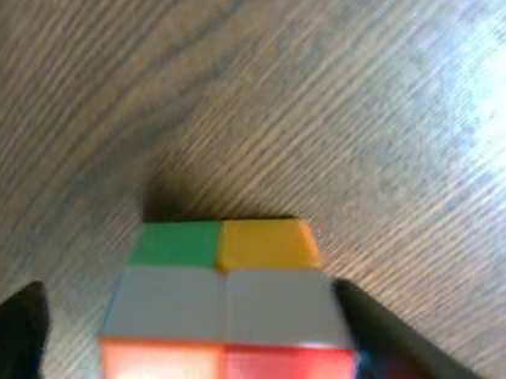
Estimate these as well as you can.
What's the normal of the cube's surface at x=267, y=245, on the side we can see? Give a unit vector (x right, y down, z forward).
[-0.01, -0.94, -0.35]
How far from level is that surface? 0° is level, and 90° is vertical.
87°
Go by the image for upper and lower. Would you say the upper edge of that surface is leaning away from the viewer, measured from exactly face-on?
yep
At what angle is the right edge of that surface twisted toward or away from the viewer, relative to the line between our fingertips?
toward the viewer by 4°
